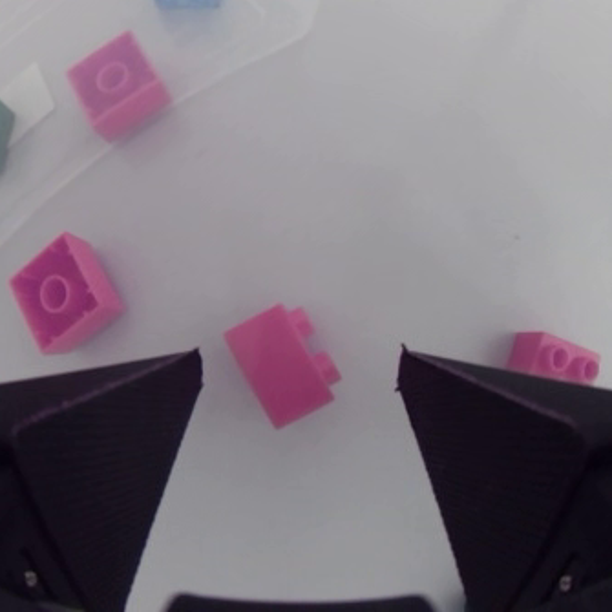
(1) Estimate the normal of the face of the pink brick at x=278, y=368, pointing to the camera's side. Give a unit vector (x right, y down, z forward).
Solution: x=0.02, y=-0.04, z=-1.00
